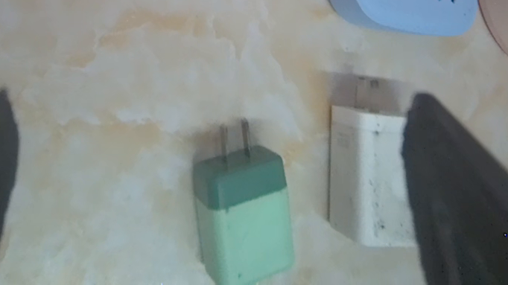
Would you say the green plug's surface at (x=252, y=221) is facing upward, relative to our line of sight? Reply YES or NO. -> NO
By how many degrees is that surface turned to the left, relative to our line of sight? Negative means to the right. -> -28
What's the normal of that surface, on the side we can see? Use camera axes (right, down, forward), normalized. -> (0.46, 0.20, -0.87)
